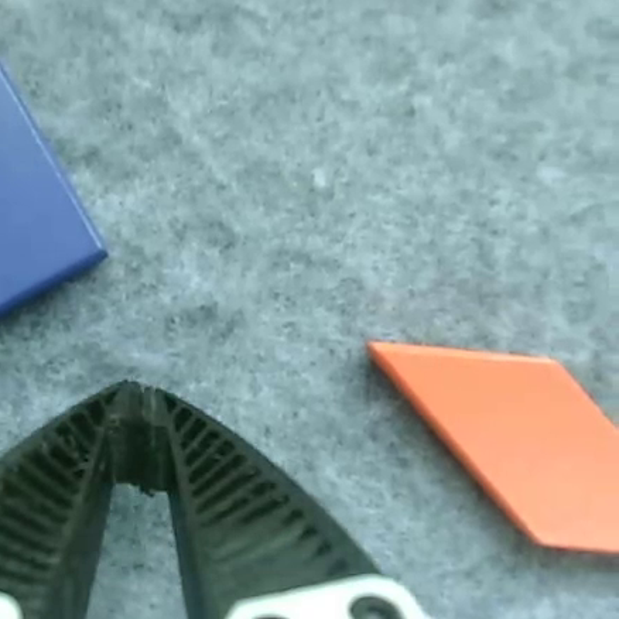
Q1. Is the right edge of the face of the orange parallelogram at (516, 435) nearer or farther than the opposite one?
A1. Farther.

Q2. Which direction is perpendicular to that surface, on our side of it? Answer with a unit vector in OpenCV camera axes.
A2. [0.19, -0.05, -0.98]

